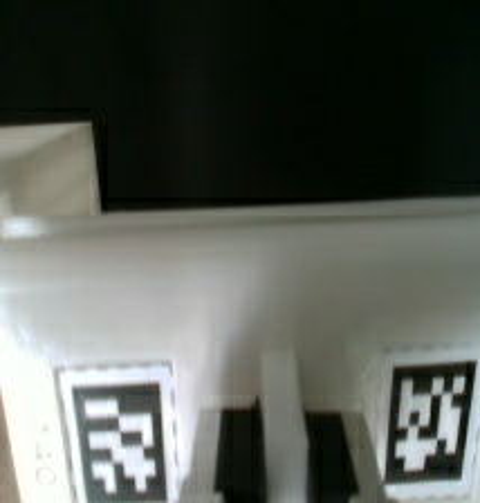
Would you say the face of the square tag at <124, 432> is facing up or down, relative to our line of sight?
down

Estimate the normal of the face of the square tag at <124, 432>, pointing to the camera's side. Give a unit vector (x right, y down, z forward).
[-0.02, 0.33, -0.95]

